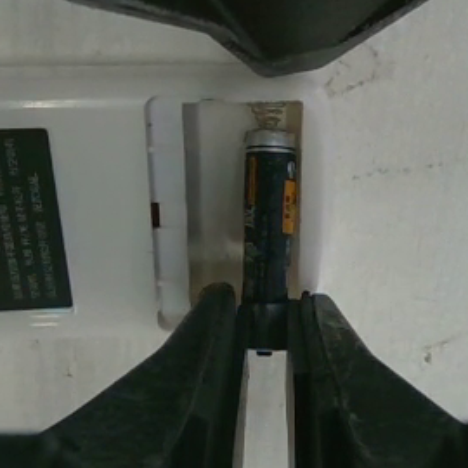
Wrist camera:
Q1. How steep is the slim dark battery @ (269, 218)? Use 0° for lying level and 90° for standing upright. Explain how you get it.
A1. Ends: upper (274, 131); lower (264, 305)
Axis, lower to upper (right, down, forward): [0.06, -1.00, -0.05]
Up: [0.03, 0.43, -0.90]
Result: 22 deg

